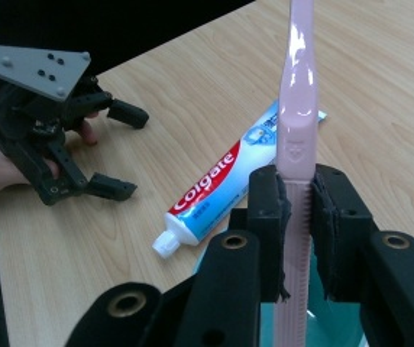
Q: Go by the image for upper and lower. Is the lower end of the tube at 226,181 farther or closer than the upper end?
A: Closer
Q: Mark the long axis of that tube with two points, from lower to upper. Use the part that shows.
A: 161,256 and 287,109
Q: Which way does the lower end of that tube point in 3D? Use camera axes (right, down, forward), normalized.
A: (-0.62, 0.69, -0.36)
